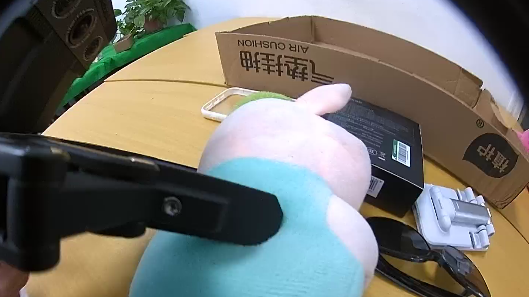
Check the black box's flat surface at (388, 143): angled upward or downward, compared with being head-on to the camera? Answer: Up.
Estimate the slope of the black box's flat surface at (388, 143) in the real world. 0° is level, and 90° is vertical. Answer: 2°.
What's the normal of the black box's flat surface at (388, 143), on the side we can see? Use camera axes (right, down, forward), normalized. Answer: x=-0.02, y=-0.77, z=-0.64
